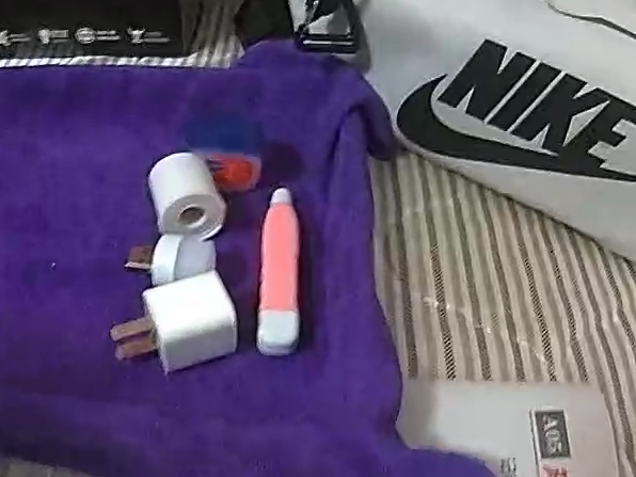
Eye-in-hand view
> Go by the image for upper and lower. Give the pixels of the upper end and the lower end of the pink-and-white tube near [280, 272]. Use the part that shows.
[283, 188] and [276, 356]
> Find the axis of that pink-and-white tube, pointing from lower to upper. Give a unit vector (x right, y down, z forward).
x=-0.01, y=-0.69, z=0.73
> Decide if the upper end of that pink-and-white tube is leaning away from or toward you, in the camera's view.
Away
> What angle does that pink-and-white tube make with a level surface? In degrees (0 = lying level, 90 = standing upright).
1°
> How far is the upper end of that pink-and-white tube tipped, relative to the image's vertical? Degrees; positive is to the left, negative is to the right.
-2
